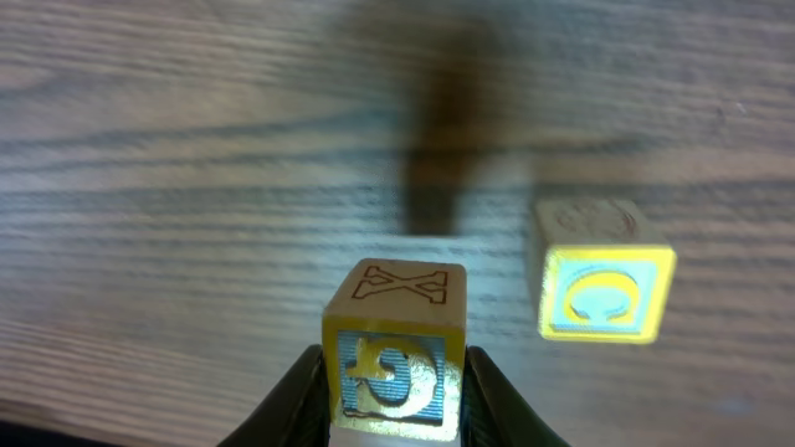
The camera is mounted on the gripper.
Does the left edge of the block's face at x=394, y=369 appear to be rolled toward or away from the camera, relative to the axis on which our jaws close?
away
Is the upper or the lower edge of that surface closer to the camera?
upper
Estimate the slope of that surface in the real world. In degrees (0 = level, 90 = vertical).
9 deg
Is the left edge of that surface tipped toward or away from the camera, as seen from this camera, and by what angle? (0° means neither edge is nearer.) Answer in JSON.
{"direction": "away", "degrees": 11}
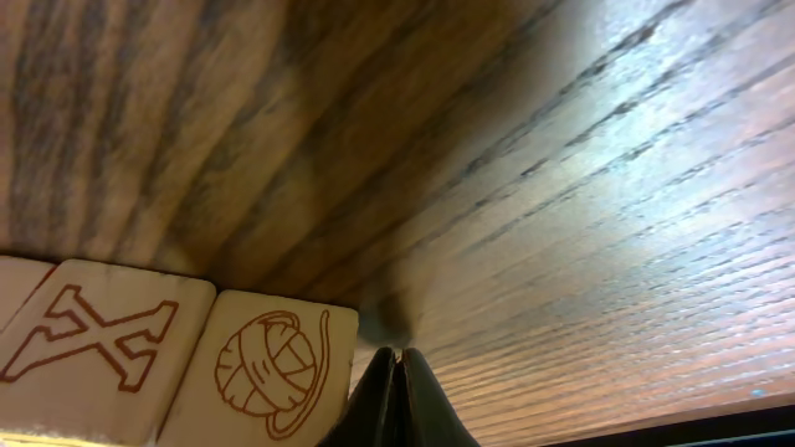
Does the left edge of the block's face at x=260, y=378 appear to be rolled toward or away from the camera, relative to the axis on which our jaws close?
toward
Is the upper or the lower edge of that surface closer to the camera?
lower
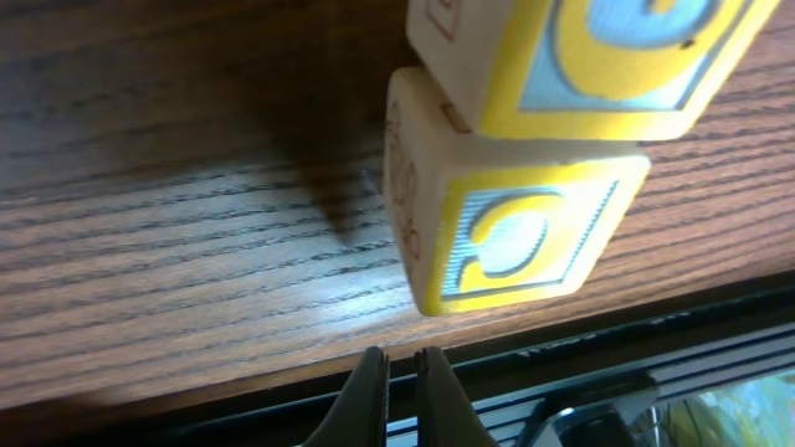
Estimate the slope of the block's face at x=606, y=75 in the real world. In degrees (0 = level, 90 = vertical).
1 deg
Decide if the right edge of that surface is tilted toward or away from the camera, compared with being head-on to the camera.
away
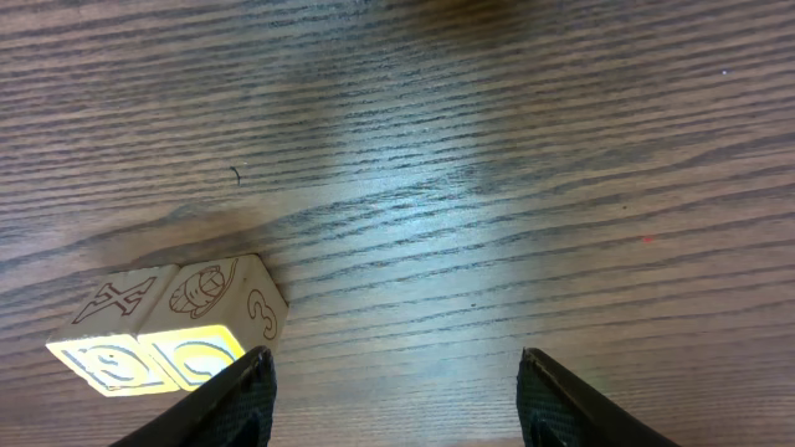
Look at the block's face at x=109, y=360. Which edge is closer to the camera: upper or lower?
upper
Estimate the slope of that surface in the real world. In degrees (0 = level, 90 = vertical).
2 deg
